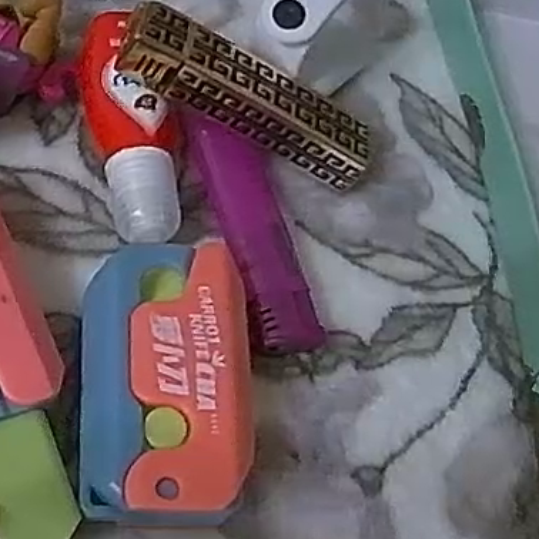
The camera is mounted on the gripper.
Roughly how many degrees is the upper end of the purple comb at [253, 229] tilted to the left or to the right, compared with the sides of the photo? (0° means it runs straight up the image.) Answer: Left by 22 degrees
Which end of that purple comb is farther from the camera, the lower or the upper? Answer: Upper
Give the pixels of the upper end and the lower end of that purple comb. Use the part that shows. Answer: [199, 105] and [302, 355]
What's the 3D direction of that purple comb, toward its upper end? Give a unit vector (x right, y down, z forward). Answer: x=-0.34, y=-0.85, z=0.39
